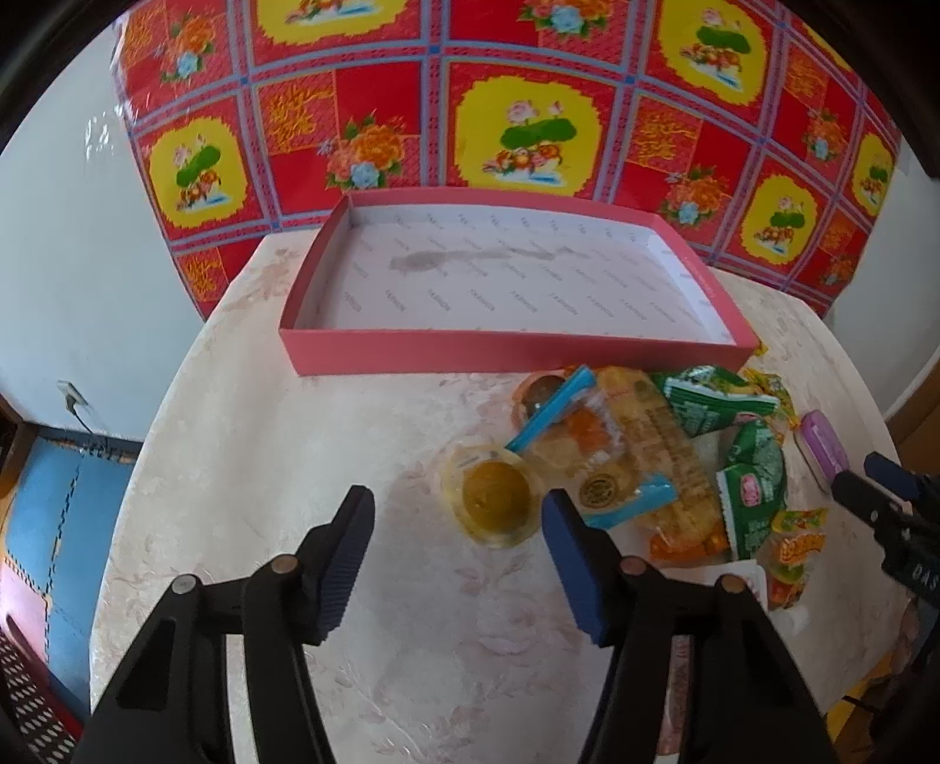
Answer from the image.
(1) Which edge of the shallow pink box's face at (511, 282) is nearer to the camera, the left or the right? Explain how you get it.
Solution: Normal (right, down, forward): x=0.07, y=-0.61, z=-0.79
Result: Left
